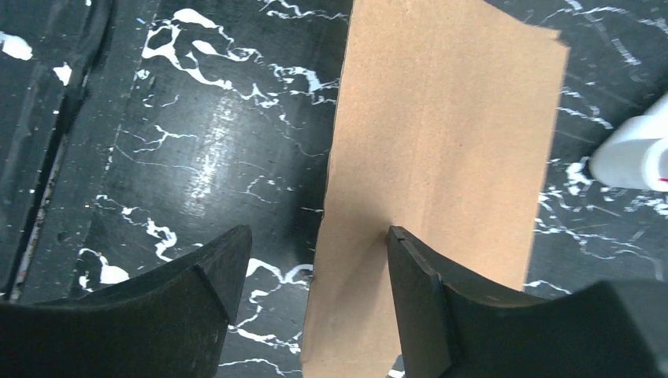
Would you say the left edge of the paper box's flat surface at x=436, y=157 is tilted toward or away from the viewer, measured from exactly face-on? Toward
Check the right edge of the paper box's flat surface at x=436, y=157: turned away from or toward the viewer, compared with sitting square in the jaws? Away
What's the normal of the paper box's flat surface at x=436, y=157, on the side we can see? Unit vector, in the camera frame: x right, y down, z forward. x=0.40, y=0.13, z=-0.91
